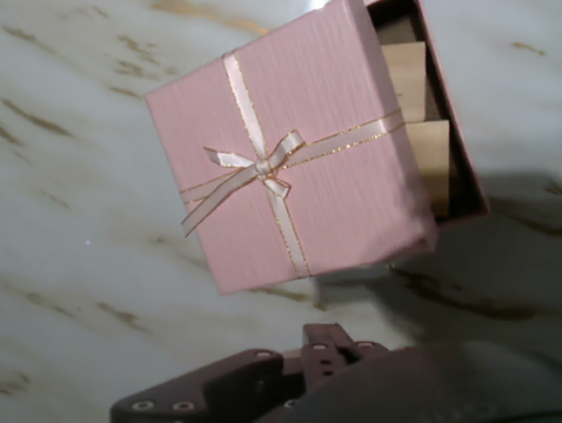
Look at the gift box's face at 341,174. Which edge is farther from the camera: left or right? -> Left.
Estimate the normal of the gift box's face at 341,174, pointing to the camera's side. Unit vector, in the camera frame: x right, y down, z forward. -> (-0.35, 0.27, -0.90)
